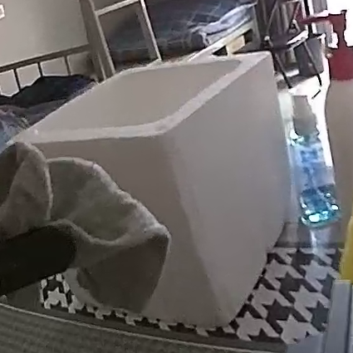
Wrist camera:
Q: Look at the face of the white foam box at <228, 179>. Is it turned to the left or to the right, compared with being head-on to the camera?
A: Right
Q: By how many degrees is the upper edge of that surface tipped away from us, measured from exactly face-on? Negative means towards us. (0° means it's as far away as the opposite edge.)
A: -2
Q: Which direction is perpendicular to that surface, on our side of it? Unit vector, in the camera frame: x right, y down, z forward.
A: (0.82, 0.01, -0.57)
